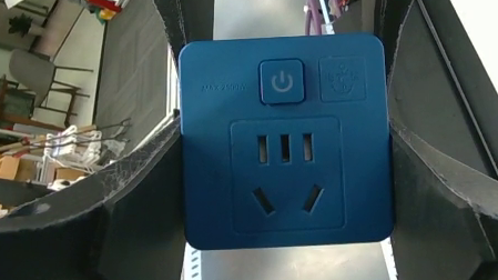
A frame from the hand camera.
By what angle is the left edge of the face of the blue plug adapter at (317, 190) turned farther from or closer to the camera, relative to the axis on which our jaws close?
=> 0 degrees
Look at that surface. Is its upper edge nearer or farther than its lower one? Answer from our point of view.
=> nearer
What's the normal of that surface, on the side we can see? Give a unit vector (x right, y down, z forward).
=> [-0.10, 0.10, -0.99]
